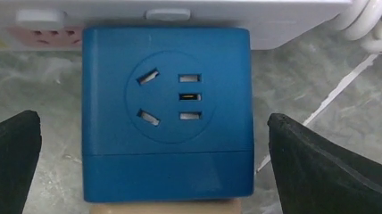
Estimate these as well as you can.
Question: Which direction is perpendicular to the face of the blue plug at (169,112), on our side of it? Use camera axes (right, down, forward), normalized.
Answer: x=0.15, y=0.01, z=-0.99

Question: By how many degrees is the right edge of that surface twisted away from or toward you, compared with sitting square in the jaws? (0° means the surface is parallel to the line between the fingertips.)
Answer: away by 5 degrees

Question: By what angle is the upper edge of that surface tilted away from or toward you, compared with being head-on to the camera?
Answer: toward by 1 degree

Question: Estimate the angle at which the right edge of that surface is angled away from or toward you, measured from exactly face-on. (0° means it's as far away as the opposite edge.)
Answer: away by 5 degrees

